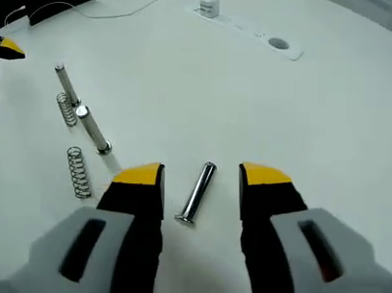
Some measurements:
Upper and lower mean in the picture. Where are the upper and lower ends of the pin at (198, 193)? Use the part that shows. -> (211, 162) and (183, 222)
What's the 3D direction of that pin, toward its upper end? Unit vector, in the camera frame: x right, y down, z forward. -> x=0.38, y=-0.73, z=0.57
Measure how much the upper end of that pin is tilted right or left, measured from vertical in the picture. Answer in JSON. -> {"direction": "right", "degrees": 25}
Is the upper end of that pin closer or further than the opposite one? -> further
